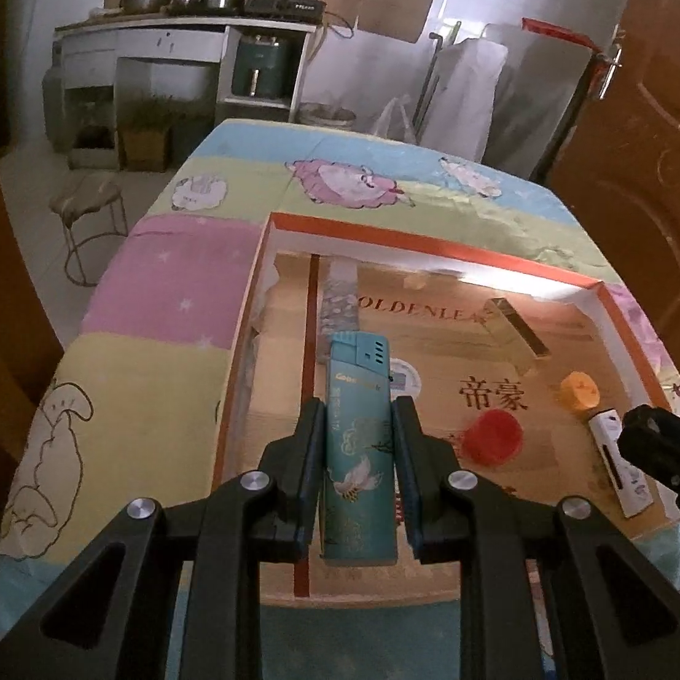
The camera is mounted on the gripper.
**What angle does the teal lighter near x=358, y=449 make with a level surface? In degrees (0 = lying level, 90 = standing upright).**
8°

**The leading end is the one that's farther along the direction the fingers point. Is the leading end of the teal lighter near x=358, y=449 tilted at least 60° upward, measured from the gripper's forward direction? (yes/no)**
No

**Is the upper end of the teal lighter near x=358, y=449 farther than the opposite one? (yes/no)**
Yes

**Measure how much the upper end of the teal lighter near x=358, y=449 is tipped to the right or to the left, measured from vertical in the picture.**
1° right

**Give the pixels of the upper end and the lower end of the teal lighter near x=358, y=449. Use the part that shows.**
x=360, y=330 and x=356, y=566

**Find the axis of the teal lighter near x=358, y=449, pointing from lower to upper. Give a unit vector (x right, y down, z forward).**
[0.04, -0.84, 0.54]

